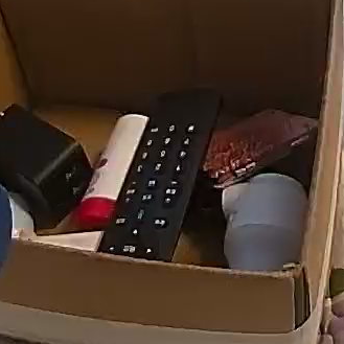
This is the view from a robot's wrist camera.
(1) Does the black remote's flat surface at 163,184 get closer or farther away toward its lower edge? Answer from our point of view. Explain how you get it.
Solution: Normal (right, down, forward): x=-0.35, y=-0.65, z=-0.67
Result: Closer.
